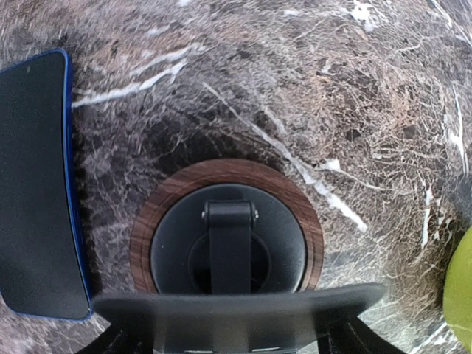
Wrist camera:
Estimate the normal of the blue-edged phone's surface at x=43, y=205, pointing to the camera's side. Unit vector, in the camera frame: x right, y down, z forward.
[0.10, -0.03, -0.99]
